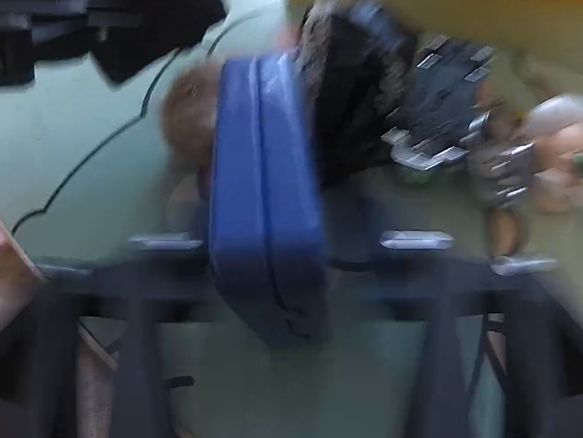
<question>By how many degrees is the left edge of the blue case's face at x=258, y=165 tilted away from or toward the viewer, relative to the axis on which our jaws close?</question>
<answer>away by 2 degrees</answer>
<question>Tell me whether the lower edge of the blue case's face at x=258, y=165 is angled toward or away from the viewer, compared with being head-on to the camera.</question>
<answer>toward</answer>
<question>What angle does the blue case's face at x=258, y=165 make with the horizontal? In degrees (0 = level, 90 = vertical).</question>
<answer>6 degrees</answer>
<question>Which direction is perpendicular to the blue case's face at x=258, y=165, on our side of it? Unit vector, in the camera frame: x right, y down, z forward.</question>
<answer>(-0.02, -0.45, -0.89)</answer>
